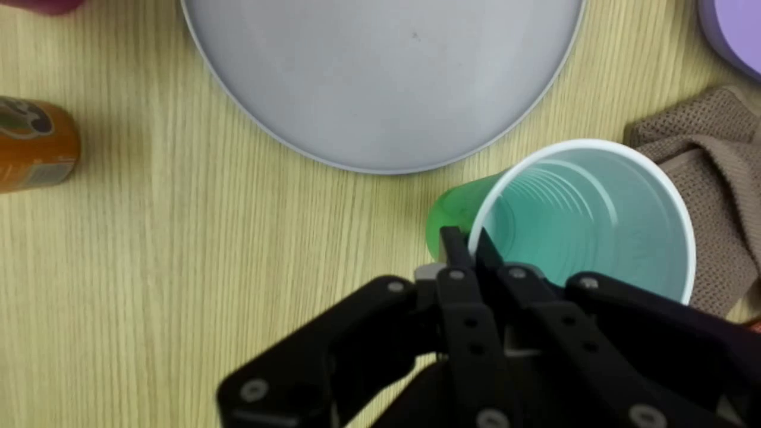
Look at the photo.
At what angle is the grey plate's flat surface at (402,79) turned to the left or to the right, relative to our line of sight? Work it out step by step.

Normal (right, down, forward): (0.08, 0.14, -0.99)
Result: 8 degrees right

